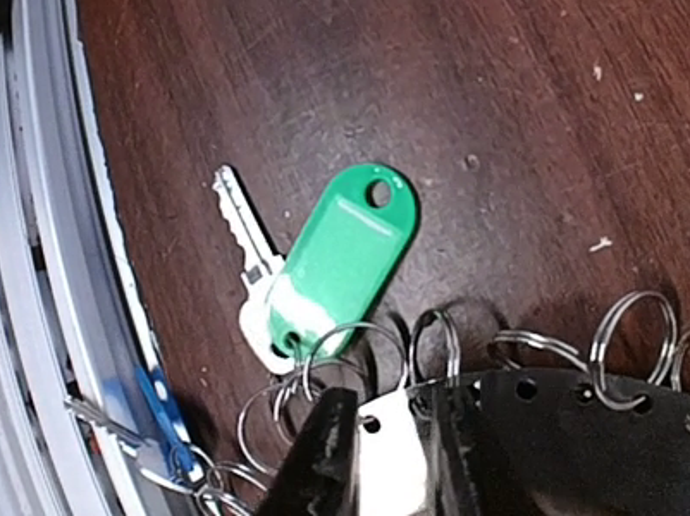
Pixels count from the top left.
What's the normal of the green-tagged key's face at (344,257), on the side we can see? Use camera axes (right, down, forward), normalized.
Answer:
[-0.38, 0.04, -0.92]
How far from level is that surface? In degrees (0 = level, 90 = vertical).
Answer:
3°
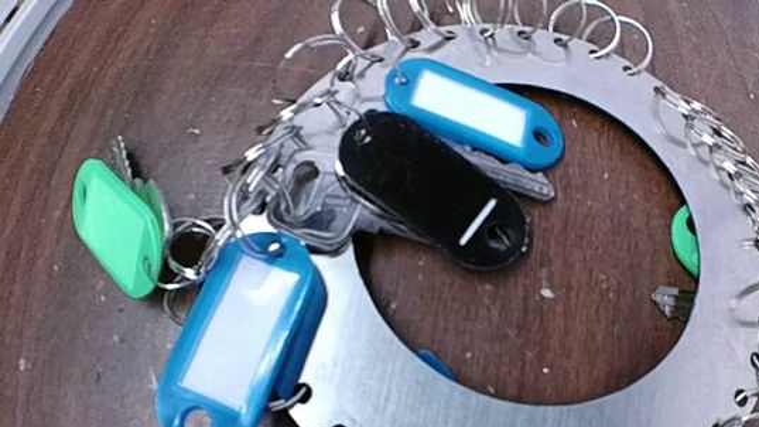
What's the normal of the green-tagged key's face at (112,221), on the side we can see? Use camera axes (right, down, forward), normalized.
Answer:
[-0.39, -0.19, -0.90]
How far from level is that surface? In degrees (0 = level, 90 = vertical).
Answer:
25°
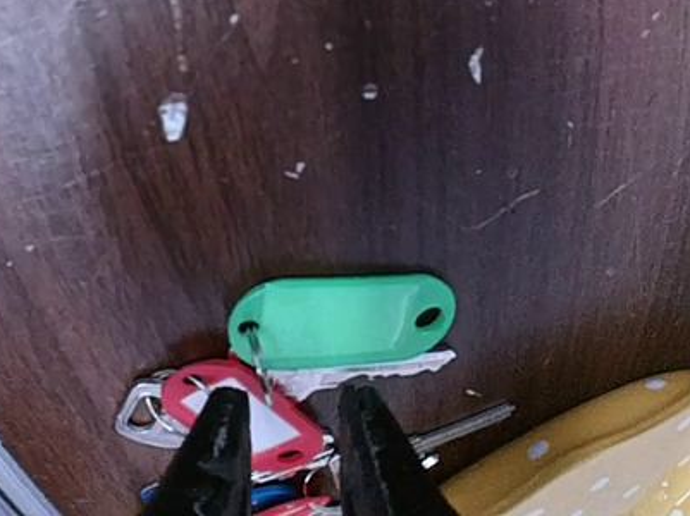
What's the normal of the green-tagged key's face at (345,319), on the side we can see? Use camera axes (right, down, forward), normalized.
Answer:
[0.31, 0.51, -0.81]
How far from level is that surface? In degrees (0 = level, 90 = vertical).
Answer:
6°
